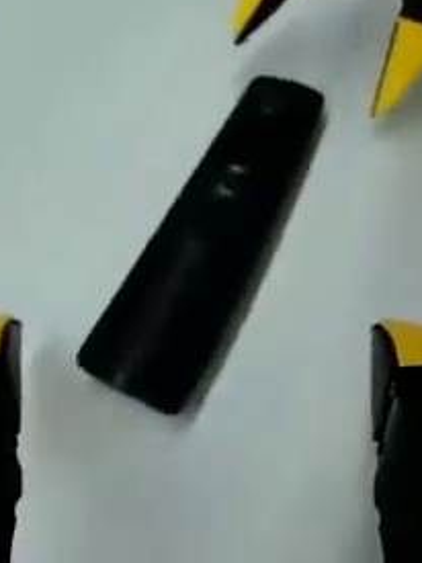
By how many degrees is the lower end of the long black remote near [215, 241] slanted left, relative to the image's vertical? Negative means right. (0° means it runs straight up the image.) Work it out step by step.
Ends: lower [131, 397]; upper [292, 79]
Result: 27
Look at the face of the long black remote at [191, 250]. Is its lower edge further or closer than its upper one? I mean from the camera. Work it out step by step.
Normal (right, down, forward): [0.06, -0.38, -0.92]
Result: closer
